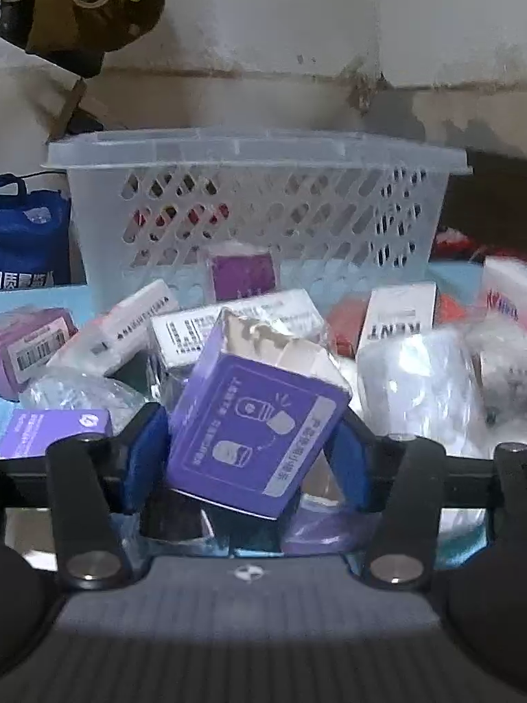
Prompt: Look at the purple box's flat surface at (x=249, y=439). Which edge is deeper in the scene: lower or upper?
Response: Lower.

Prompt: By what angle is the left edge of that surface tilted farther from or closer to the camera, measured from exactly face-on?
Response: Farther by 2°.

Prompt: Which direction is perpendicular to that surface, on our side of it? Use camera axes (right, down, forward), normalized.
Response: x=0.00, y=0.25, z=-0.97

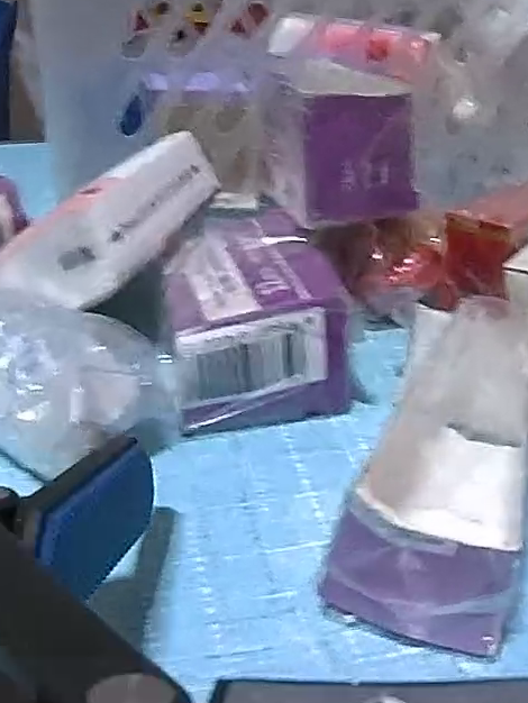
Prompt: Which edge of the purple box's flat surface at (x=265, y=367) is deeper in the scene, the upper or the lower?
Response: Lower.

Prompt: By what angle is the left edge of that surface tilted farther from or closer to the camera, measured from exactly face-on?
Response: Closer by 22°.

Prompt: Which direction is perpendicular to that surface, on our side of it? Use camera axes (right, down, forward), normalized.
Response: x=0.34, y=0.45, z=-0.83

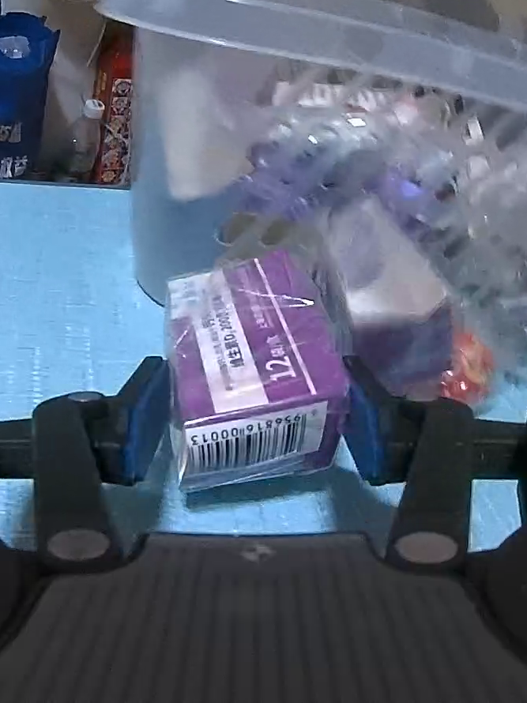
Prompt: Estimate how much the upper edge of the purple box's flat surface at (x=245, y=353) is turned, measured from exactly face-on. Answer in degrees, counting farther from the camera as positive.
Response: 44

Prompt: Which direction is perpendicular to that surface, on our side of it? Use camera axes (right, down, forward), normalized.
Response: x=-0.03, y=-0.70, z=-0.71

